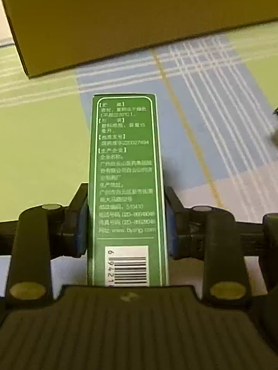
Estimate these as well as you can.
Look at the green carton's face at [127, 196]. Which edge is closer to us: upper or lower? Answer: The lower edge.
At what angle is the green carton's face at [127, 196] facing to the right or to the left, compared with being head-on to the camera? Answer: 0°.
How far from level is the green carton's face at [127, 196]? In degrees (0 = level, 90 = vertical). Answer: 1°.
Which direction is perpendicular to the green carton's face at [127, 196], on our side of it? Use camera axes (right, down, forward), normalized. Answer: (0.02, -0.38, -0.93)
